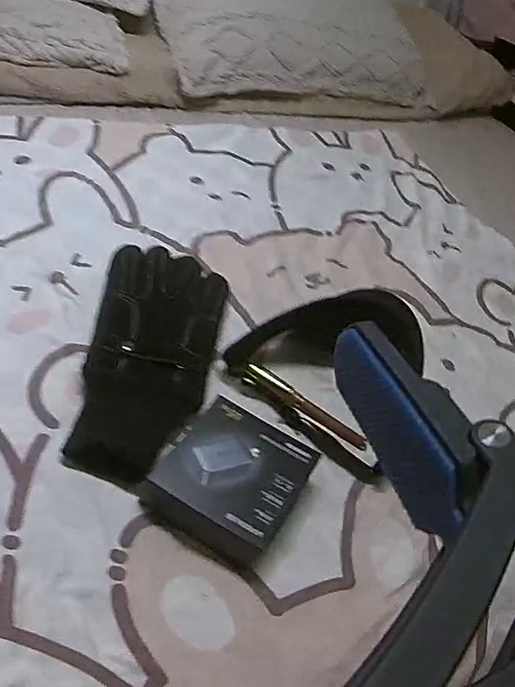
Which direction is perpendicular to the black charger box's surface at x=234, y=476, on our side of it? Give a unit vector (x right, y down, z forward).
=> x=0.27, y=-0.64, z=-0.71
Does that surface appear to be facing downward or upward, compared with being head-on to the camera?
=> upward
